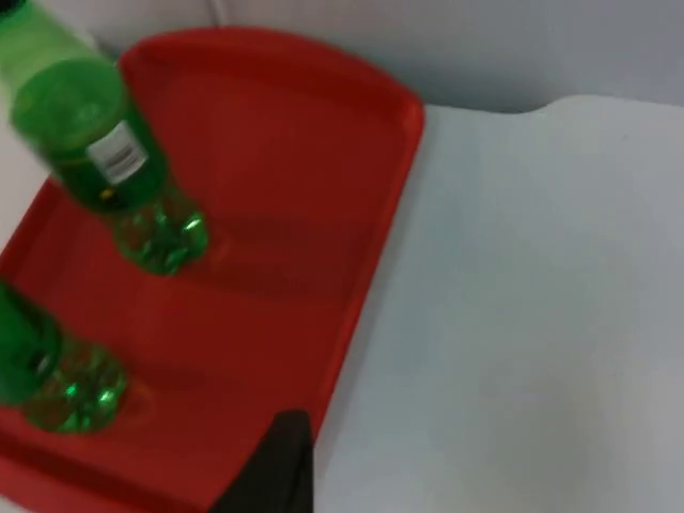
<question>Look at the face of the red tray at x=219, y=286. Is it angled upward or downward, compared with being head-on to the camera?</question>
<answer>up</answer>
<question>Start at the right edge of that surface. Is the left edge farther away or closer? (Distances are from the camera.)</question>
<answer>farther away</answer>
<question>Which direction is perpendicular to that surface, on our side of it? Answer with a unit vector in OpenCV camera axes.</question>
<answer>[-0.07, -0.46, -0.89]</answer>
